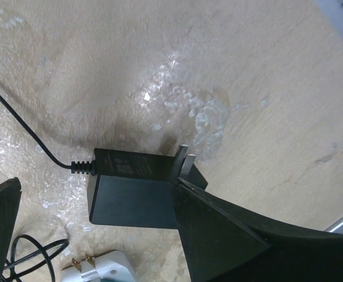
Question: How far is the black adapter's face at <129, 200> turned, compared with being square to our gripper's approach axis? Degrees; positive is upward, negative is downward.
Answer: 18

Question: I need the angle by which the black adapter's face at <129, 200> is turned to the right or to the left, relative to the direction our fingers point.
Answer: 4° to the right

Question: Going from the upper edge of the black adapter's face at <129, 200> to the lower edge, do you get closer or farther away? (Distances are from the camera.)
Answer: farther away

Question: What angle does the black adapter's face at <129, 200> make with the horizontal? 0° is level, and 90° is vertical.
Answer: 2°

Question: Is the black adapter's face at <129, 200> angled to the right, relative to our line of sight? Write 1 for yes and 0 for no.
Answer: 1

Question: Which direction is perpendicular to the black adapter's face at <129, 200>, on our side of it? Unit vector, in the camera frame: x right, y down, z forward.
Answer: [0.31, 0.46, -0.83]

